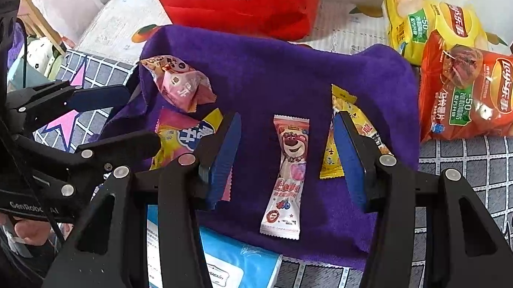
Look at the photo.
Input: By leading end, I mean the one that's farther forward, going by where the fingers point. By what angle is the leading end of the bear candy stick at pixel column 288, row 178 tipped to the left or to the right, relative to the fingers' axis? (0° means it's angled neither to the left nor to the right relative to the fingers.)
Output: Right by 11°
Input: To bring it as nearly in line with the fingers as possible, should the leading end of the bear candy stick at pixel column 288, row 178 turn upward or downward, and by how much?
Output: Turn it down by 36°
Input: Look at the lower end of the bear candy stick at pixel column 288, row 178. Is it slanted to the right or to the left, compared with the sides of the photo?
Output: Left
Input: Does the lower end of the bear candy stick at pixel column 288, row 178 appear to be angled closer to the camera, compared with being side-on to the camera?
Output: Yes
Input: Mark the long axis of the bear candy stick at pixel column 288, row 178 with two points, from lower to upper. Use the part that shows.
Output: column 278, row 238 and column 298, row 117
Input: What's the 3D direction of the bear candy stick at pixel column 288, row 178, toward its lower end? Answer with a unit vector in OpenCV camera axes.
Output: x=-0.22, y=0.94, z=-0.27
